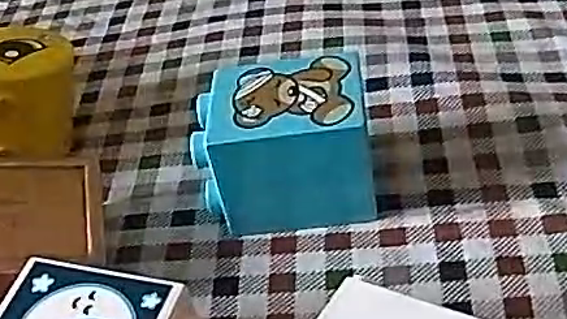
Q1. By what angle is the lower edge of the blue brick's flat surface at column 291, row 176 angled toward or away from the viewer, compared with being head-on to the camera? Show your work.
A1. Normal (right, down, forward): x=-0.01, y=0.62, z=-0.78
Result: Away from the viewer by 40°

